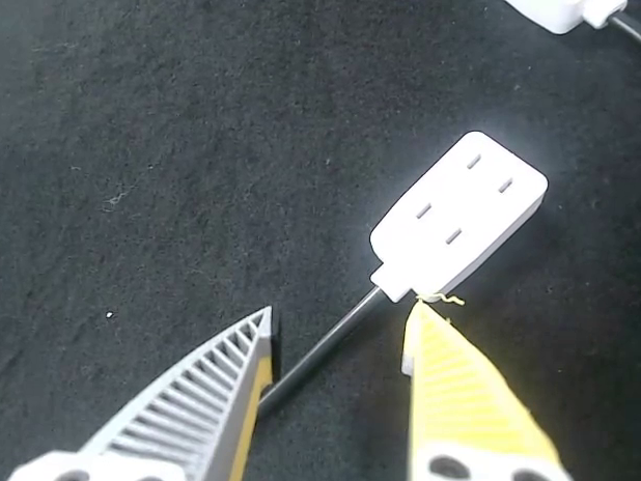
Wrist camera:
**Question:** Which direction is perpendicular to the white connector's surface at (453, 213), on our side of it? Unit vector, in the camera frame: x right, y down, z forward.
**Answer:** [-0.23, -0.26, -0.94]

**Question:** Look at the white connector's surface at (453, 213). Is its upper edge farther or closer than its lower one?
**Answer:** Farther

